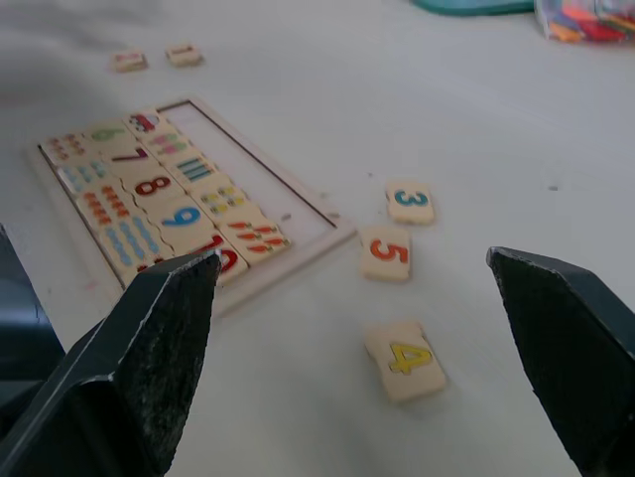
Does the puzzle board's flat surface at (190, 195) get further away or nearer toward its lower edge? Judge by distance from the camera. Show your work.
Normal (right, down, forward): (0.09, -0.69, -0.72)
Result: nearer
